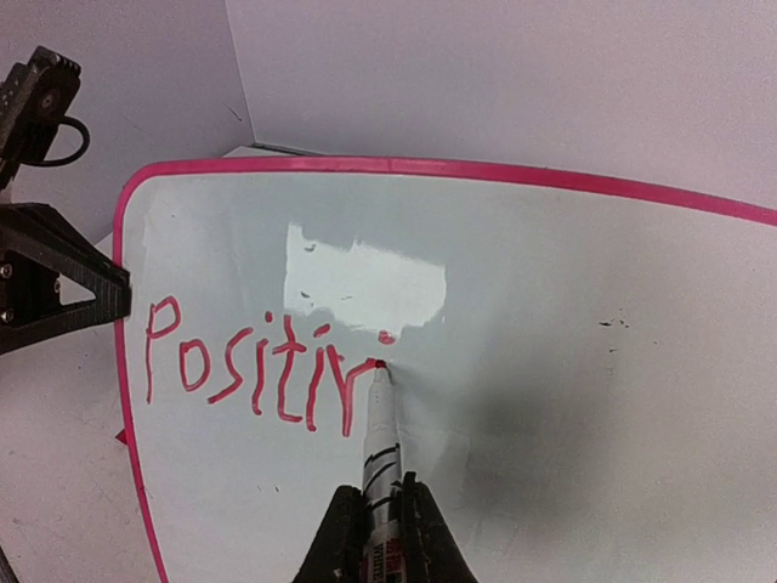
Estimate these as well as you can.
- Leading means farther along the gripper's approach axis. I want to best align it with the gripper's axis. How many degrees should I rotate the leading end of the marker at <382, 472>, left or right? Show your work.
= Ends: upper <379, 361>; lower <384, 582>
Axis, lower to upper (right, down, forward): (-0.03, -0.31, 0.95)
Fingers: (-0.02, -0.44, 0.90)
Result: 0°.
